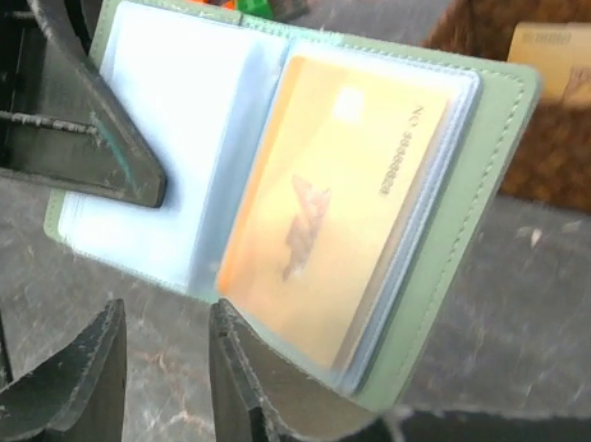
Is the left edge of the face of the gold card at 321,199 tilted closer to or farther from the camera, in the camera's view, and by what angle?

Farther by 30°.

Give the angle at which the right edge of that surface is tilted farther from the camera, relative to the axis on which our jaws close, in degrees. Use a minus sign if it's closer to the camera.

-45

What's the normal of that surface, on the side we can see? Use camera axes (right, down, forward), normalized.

(-0.54, -0.01, -0.84)

